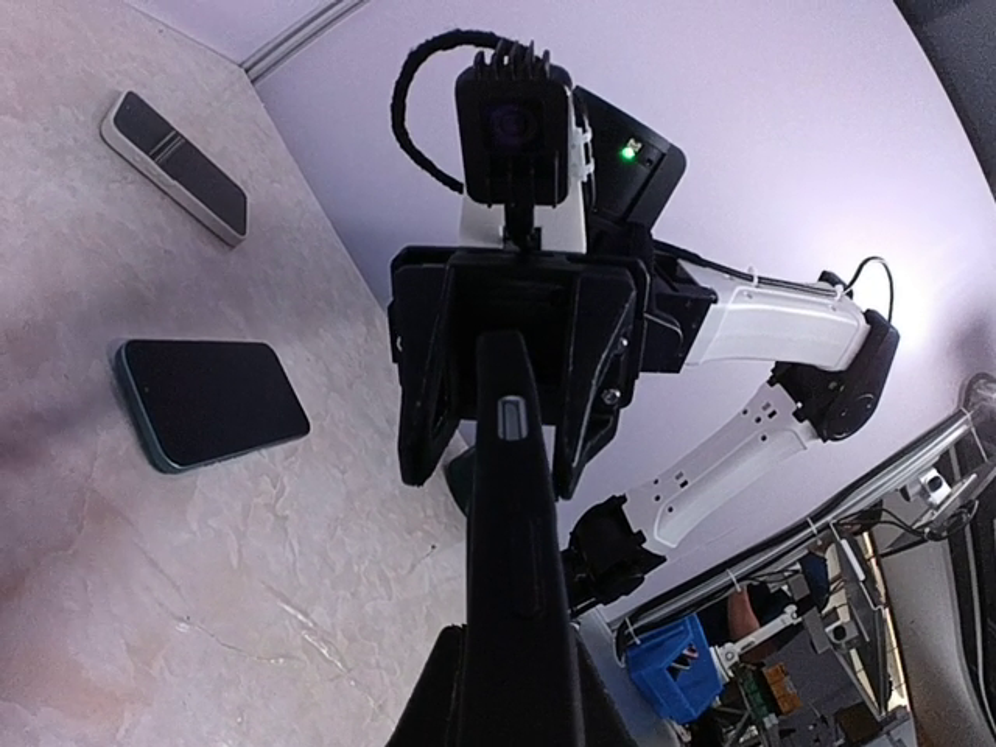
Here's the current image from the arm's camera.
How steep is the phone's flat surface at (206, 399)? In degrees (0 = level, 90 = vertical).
1 degree
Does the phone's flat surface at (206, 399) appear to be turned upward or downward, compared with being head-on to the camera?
upward
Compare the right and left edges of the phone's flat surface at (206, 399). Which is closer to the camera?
the left edge
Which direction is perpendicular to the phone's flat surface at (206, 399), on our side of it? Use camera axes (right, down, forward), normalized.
x=0.86, y=-0.49, z=-0.15
